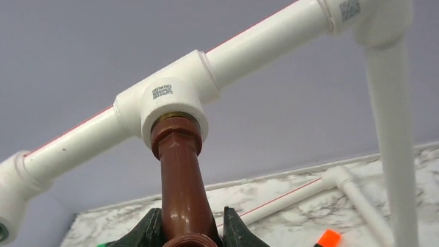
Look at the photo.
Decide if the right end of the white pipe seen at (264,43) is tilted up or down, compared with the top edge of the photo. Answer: up
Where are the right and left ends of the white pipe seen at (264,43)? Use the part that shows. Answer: (325,11) and (210,71)
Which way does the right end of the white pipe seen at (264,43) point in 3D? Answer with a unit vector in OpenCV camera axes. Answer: (0.90, -0.44, -0.01)
